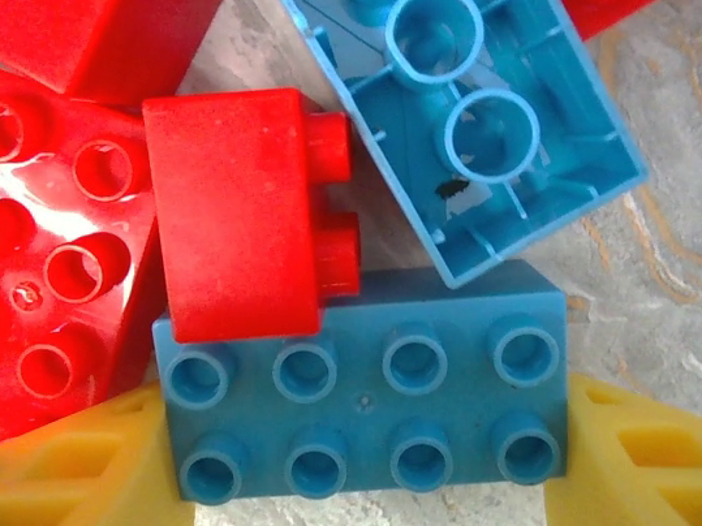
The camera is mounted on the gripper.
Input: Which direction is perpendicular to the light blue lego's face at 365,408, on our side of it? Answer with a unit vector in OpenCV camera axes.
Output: x=-0.02, y=0.23, z=-0.97
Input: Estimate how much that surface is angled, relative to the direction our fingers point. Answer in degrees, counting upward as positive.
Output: 17
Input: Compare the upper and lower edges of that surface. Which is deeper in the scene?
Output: Lower.
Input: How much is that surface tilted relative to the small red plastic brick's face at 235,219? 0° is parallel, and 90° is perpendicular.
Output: 1 deg.
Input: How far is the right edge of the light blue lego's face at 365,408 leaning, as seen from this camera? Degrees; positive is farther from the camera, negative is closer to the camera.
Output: 0
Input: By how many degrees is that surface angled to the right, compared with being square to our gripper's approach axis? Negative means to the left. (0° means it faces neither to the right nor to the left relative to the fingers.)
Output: 0
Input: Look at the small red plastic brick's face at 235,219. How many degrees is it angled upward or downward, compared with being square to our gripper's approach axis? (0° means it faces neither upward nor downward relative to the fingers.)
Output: 16 deg up.
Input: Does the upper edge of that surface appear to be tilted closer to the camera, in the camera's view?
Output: Yep.
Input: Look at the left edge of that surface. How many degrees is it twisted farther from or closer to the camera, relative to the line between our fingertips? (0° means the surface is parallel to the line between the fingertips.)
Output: 0 deg.
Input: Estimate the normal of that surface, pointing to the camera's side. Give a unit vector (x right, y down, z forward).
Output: x=-0.02, y=0.25, z=-0.97
